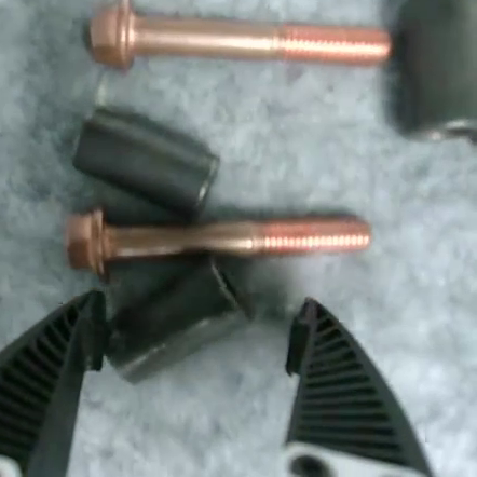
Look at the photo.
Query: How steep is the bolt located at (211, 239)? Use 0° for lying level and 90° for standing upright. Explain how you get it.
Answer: Ends: right (369, 232); left (66, 247)
Axis, left to right (right, down, forward): x=0.98, y=-0.05, z=0.18
Up: x=0.10, y=-0.02, z=-0.99
Result: 4°
